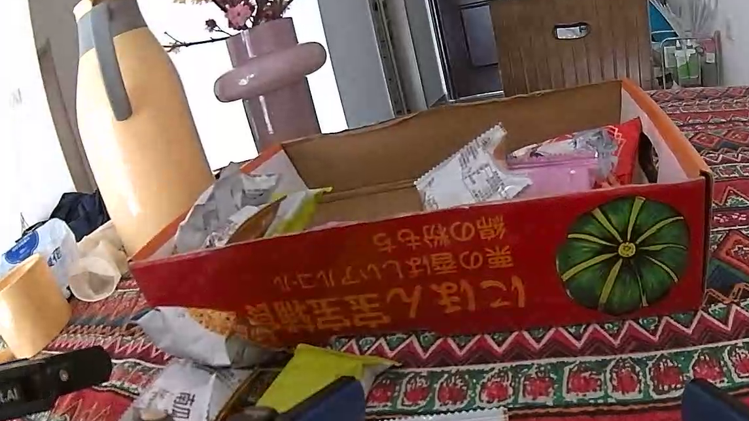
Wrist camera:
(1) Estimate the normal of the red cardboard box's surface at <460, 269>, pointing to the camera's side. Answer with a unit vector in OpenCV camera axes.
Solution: x=-0.28, y=0.48, z=-0.83
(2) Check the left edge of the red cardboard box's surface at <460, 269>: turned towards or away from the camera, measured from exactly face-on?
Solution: Away.
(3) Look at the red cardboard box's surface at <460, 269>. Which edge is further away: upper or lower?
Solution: Lower.
